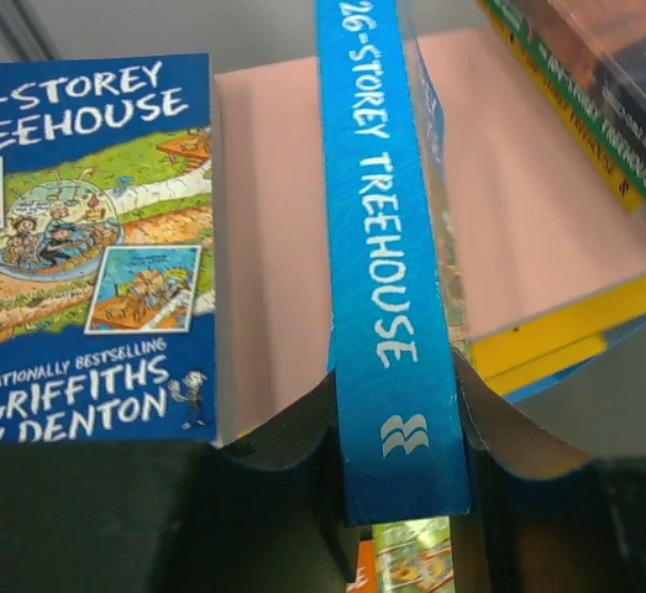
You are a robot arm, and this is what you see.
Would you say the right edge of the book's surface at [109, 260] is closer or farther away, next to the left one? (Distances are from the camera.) closer
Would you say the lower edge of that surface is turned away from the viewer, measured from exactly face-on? no
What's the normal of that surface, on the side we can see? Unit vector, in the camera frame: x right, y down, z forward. x=-0.07, y=-0.44, z=-0.89
